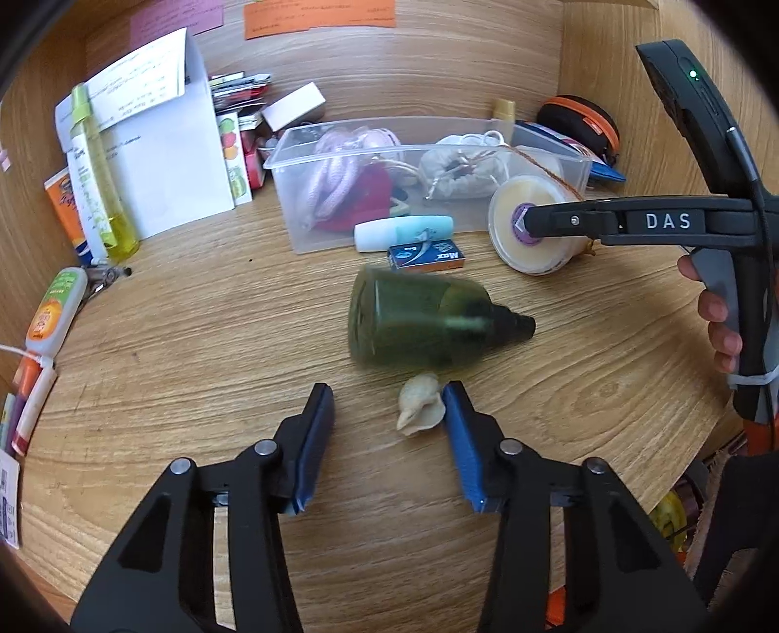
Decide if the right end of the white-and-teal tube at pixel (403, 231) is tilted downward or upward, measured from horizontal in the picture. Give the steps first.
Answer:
Ends: right (454, 224); left (353, 239)
Result: upward
